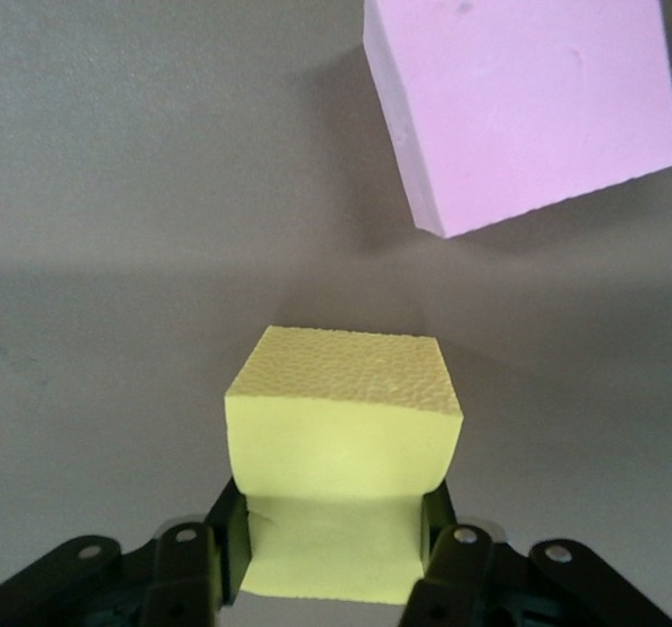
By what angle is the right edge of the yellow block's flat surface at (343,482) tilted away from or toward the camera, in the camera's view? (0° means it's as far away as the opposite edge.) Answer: 2° toward.
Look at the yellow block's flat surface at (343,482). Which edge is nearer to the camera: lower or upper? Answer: Upper.
